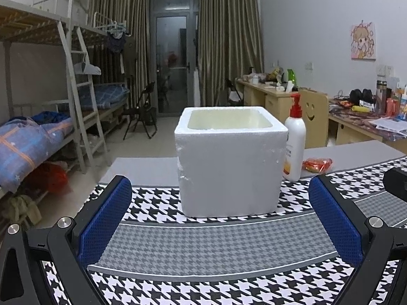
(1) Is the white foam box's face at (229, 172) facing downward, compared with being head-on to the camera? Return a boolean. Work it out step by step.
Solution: Normal (right, down, forward): x=-0.01, y=0.41, z=-0.91
Result: True
